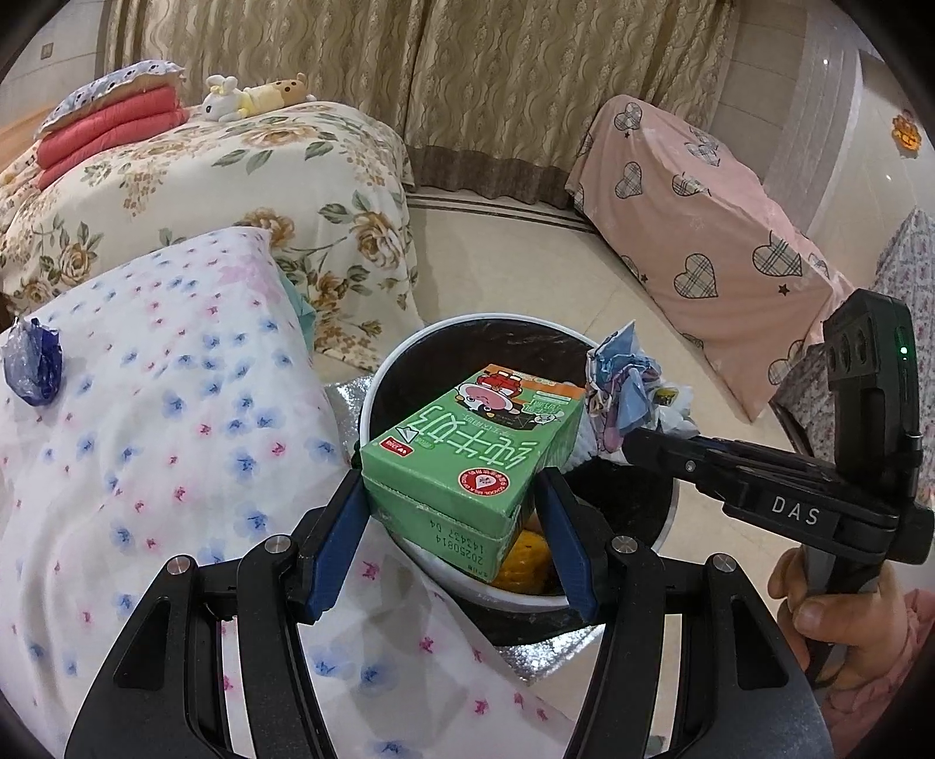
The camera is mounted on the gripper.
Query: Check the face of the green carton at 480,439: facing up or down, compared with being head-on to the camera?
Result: Up.
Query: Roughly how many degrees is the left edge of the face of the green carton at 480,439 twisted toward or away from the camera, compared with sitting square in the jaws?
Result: Toward by 2 degrees.
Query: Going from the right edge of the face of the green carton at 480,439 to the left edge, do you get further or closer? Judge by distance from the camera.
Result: Closer.
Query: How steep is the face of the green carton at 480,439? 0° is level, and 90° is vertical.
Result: 20 degrees.
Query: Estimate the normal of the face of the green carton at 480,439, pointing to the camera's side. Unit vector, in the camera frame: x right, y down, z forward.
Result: x=0.07, y=-0.87, z=-0.49
